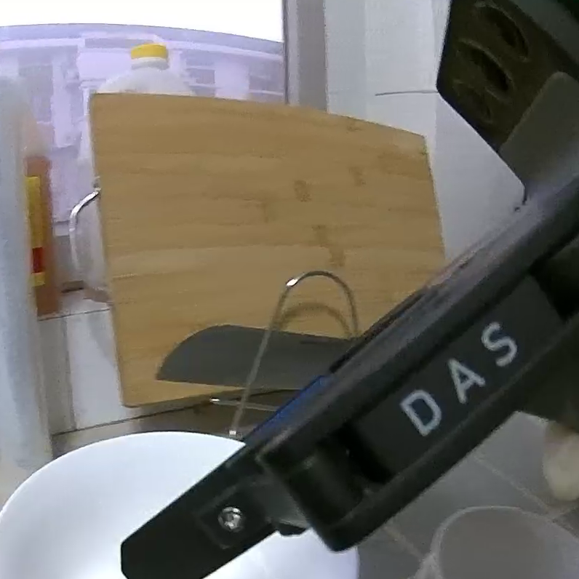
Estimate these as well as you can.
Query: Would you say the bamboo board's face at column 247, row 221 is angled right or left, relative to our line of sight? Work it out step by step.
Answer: Normal (right, down, forward): (0.54, -0.14, -0.83)
Result: right
